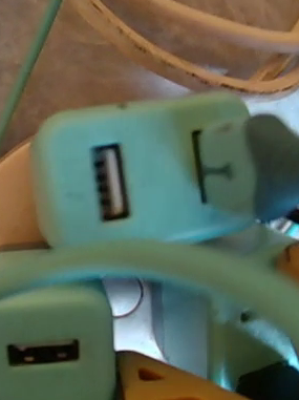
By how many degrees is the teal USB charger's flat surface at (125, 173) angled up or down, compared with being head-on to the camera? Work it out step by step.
Normal (right, down, forward): [0.22, 0.09, -0.97]
Result: 2 degrees down

